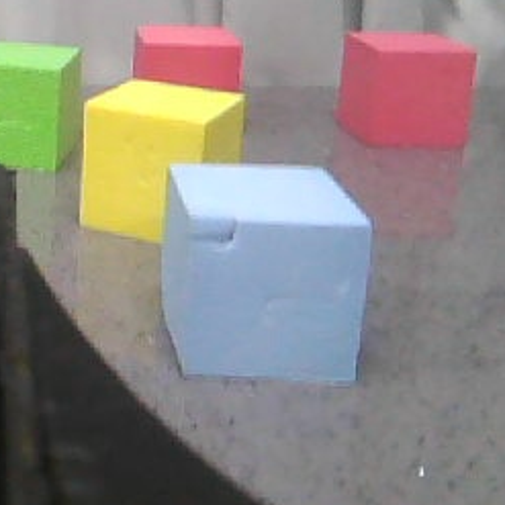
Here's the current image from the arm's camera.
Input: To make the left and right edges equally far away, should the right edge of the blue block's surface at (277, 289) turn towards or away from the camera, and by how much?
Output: turn it towards the camera by 13°
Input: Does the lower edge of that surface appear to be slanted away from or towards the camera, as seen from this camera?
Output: away
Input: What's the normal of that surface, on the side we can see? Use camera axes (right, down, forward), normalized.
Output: x=0.18, y=0.39, z=-0.90
